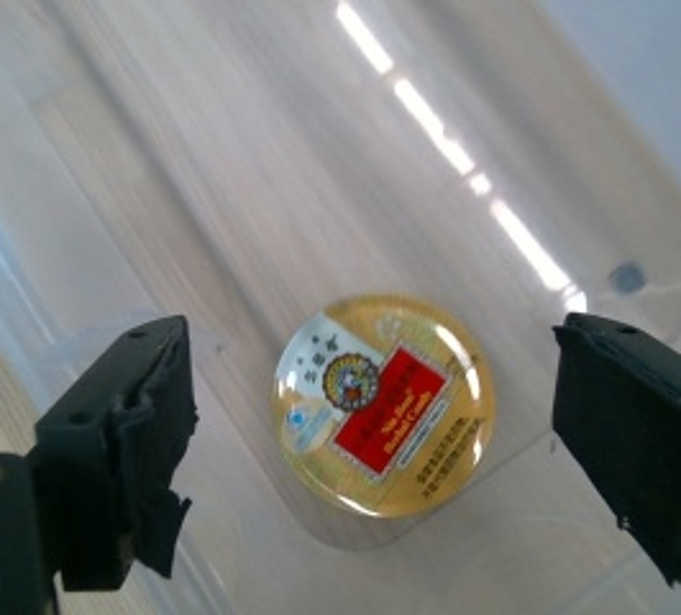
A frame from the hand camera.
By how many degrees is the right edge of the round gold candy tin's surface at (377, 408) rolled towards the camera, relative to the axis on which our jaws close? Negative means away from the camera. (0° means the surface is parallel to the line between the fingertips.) 3
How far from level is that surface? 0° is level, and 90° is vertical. 1 degree.
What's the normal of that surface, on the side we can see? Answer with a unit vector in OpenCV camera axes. [-0.02, -0.13, -0.99]
